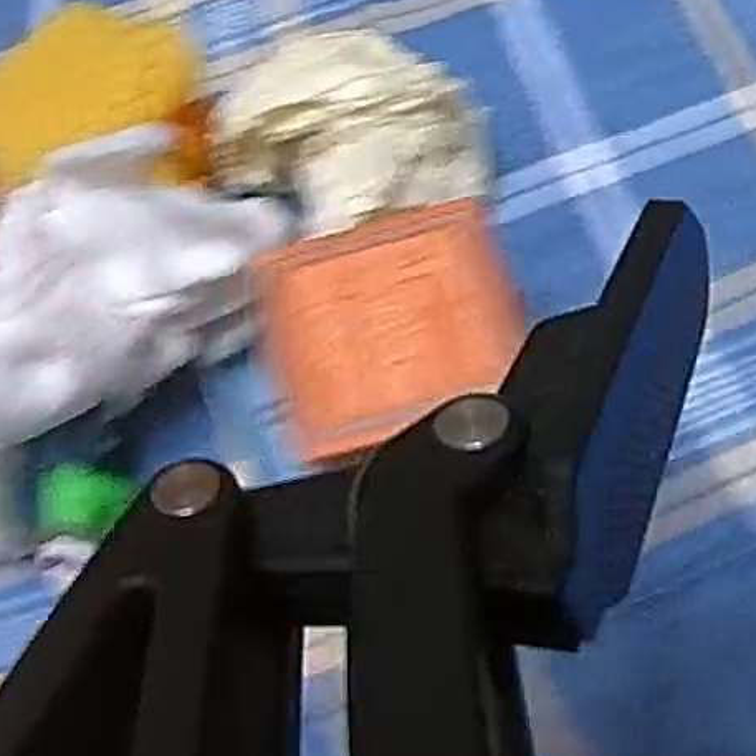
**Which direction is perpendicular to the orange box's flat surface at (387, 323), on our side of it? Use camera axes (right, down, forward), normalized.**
(-0.27, -0.33, -0.91)

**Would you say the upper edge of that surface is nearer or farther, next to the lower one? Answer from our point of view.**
farther

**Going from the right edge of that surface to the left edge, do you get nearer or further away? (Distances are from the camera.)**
further away

